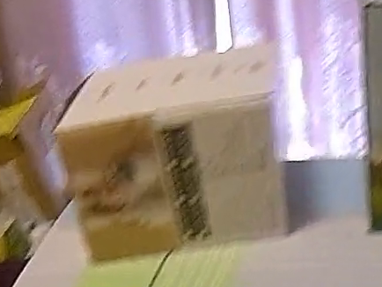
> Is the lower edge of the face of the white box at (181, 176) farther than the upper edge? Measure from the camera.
yes
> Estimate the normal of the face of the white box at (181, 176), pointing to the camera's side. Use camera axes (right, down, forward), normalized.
x=-0.10, y=0.45, z=-0.89
